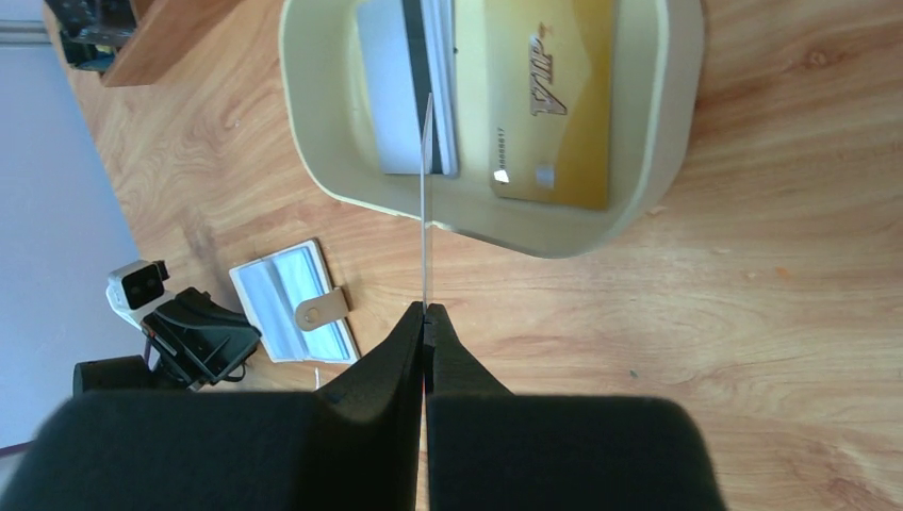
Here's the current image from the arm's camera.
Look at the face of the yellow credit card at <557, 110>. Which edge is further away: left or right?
left

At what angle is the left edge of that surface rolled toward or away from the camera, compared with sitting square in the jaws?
away by 43 degrees

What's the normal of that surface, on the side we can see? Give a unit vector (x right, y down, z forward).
(-0.68, 0.31, -0.67)

